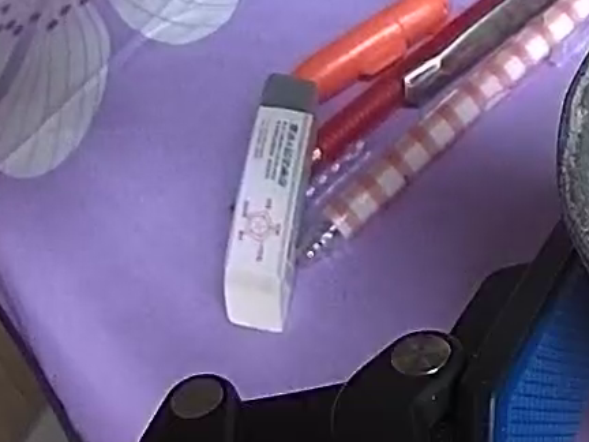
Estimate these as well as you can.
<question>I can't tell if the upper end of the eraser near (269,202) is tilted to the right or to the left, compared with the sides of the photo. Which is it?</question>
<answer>Right</answer>
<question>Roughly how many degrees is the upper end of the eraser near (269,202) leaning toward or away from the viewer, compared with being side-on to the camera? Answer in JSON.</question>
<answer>{"direction": "away", "degrees": 19}</answer>
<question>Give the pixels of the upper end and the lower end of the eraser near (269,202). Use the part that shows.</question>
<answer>(294,76) and (252,329)</answer>
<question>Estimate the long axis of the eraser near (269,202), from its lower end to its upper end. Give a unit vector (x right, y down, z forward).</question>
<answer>(0.19, -0.93, 0.31)</answer>
